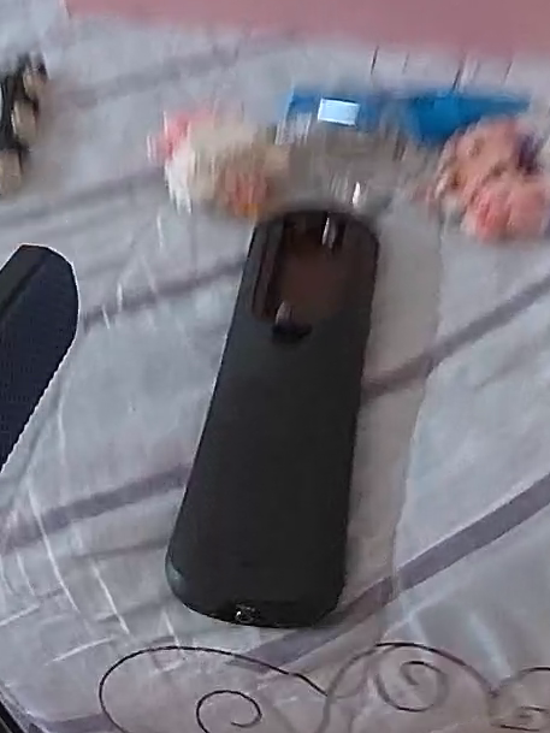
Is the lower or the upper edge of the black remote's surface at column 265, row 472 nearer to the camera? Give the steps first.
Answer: Normal (right, down, forward): (-0.09, -0.55, -0.83)
Result: The lower edge.
